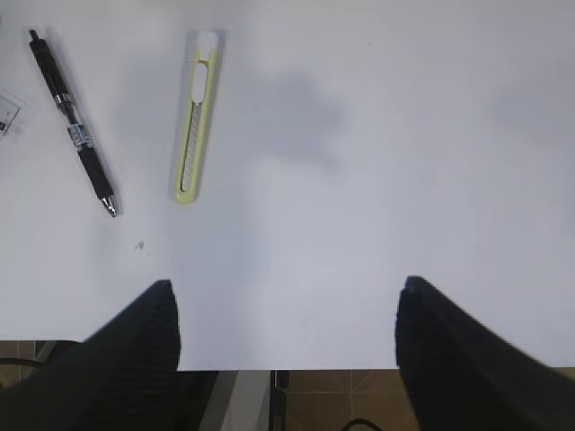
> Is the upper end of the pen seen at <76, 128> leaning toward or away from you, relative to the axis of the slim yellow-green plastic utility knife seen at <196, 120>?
Away from me
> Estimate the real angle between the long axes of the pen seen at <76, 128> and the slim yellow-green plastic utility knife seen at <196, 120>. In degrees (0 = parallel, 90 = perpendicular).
31 degrees
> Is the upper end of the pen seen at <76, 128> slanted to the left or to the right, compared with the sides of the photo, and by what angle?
To the left by 24 degrees
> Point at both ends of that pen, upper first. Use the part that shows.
<31, 29> and <116, 216>
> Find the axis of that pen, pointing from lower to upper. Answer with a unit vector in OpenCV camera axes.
[-0.39, -0.92, -0.10]
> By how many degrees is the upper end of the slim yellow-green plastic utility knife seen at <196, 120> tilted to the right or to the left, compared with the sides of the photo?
To the right by 7 degrees
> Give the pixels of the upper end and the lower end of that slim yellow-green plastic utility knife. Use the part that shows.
<207, 30> and <185, 204>
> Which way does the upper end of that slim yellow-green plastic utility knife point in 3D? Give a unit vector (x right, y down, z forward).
[0.15, -0.98, -0.14]
